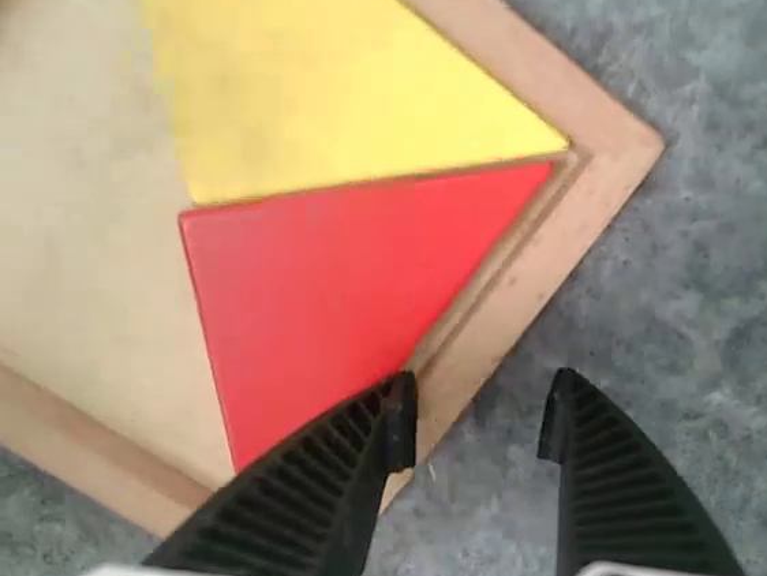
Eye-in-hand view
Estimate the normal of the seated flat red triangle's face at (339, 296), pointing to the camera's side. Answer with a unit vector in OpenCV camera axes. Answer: (-0.09, 0.23, -0.97)
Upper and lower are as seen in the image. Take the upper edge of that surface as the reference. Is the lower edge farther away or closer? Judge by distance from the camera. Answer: Farther away.
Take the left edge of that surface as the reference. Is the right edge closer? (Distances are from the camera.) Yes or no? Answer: Yes.
